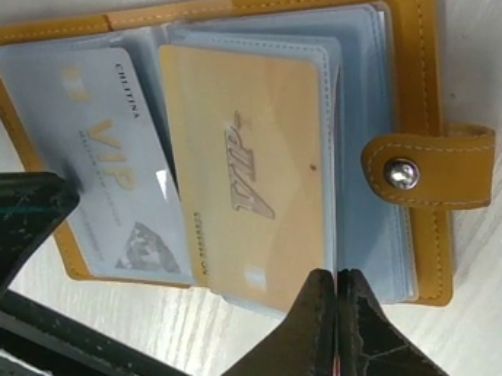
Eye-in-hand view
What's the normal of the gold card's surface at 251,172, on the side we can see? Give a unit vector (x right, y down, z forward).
[-0.51, 0.42, -0.75]
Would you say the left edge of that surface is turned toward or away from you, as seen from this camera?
away
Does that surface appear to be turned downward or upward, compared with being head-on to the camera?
down
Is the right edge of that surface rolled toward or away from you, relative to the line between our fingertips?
toward
